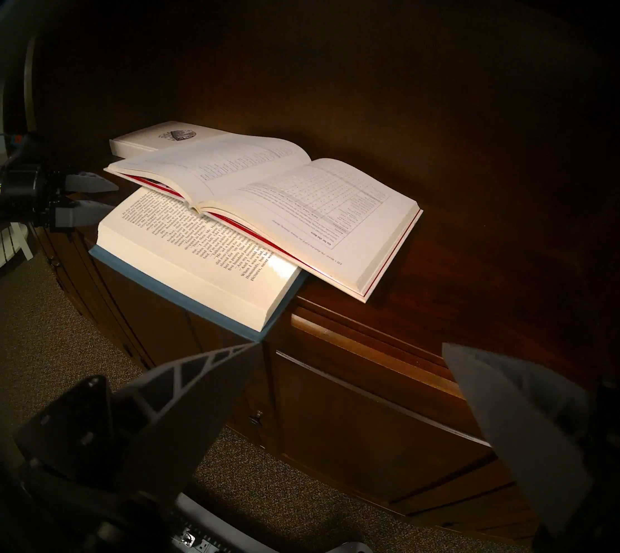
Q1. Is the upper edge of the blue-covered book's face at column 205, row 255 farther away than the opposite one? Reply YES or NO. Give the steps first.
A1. Normal (right, down, forward): x=-0.05, y=-0.53, z=-0.85
Result: YES

